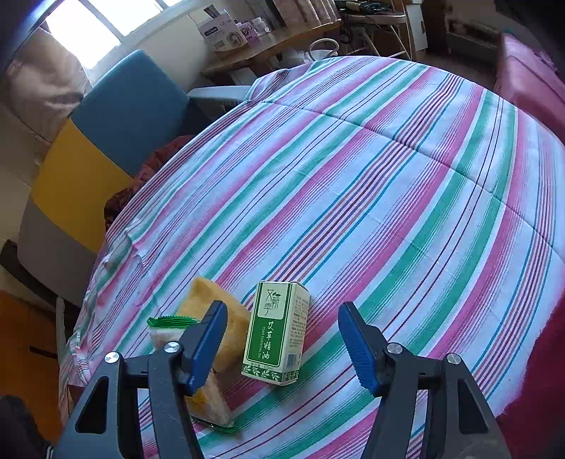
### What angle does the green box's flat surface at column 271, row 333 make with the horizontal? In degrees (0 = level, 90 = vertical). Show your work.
Normal (right, down, forward): x=-0.41, y=-0.48, z=-0.78
Up: x=-0.39, y=-0.46, z=-0.80
Result: 2°

